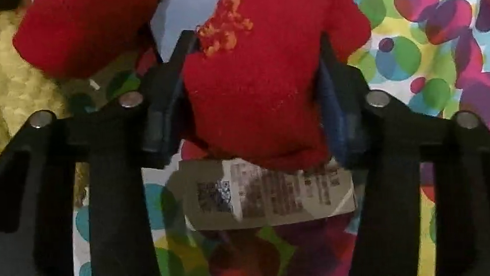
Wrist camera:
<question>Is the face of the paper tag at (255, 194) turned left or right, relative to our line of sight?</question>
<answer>Left.</answer>
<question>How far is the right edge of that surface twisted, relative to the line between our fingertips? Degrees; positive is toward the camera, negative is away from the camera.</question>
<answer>9</answer>
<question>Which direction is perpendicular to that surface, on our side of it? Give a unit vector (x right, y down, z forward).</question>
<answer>x=-0.17, y=-0.08, z=-0.98</answer>
